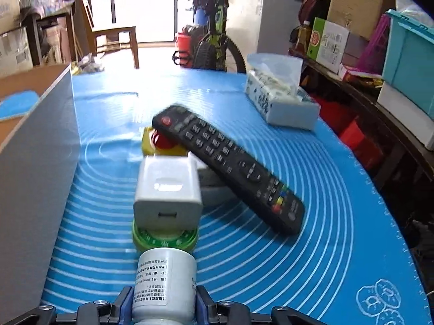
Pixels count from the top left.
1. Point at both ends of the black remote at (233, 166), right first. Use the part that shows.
(301, 229) and (159, 109)
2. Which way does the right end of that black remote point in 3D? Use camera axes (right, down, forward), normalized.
x=0.77, y=0.63, z=0.00
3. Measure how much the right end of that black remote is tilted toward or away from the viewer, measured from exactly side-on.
Away by 4 degrees.
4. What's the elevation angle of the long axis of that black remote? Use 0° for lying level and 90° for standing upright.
23 degrees.
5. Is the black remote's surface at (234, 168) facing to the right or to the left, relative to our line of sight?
Right.
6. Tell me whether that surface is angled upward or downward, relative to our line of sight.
Up.
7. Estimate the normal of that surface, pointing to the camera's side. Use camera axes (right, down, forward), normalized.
x=0.47, y=-0.59, z=-0.66
